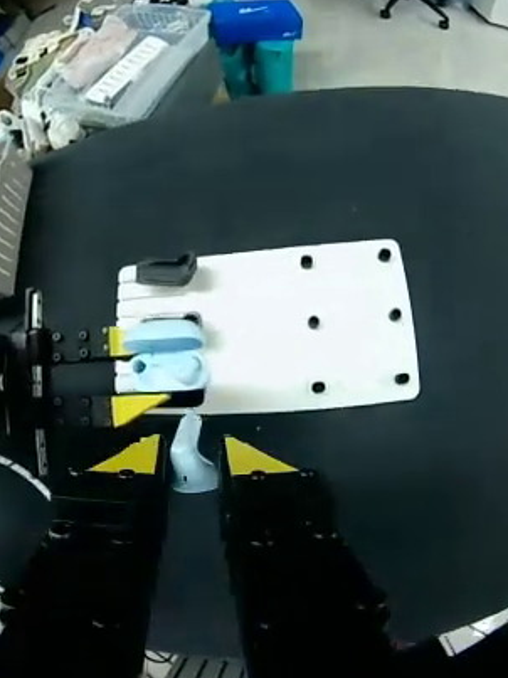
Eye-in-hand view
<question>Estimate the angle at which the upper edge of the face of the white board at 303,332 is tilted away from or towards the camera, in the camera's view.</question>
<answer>Away by 11 deg</answer>
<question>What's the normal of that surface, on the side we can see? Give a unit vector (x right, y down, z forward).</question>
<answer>x=-0.11, y=-0.16, z=-0.98</answer>
